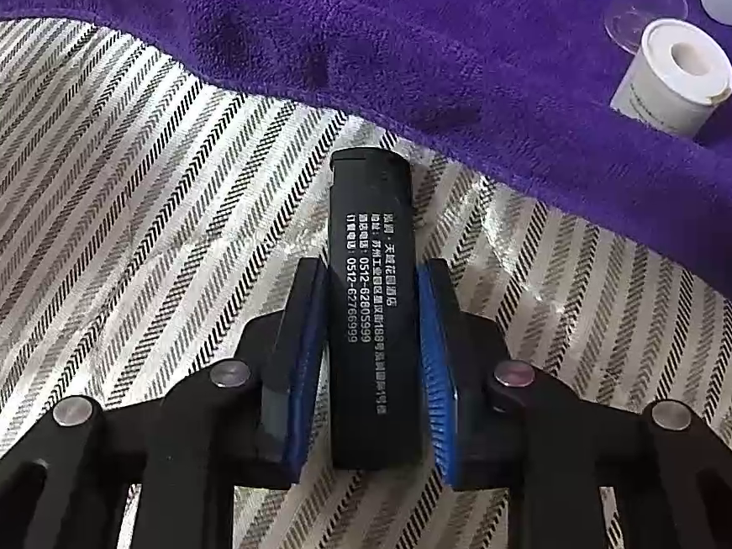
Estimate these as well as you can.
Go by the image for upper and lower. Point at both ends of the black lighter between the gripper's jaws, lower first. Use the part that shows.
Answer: (x=382, y=470) and (x=362, y=147)
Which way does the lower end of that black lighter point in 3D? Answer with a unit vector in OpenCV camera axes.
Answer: (0.06, 0.97, -0.23)
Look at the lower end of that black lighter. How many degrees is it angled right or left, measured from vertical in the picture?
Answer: 4° right.
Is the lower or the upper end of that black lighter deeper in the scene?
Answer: Upper.
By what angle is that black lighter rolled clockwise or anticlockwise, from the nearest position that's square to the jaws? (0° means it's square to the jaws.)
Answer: 5° anticlockwise.
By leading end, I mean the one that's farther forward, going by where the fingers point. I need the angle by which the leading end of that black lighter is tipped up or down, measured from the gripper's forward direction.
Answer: 47° up.
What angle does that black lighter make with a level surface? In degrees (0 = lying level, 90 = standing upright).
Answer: 4°.
